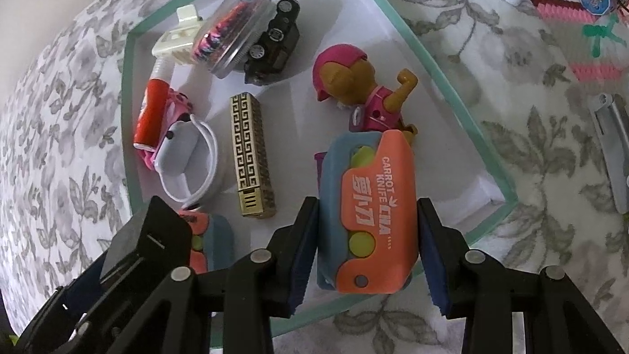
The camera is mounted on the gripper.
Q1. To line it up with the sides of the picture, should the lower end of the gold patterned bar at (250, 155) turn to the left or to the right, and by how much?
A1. turn it 7° left

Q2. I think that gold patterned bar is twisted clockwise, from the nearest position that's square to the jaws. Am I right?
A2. no

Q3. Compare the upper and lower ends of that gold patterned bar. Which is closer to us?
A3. lower

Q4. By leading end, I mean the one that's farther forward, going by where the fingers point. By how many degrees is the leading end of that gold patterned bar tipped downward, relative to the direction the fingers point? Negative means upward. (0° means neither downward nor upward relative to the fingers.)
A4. -56

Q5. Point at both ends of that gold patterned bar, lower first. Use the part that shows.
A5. (260, 218) and (245, 92)

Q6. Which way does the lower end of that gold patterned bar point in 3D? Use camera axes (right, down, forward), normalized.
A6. [0.20, 0.96, -0.20]

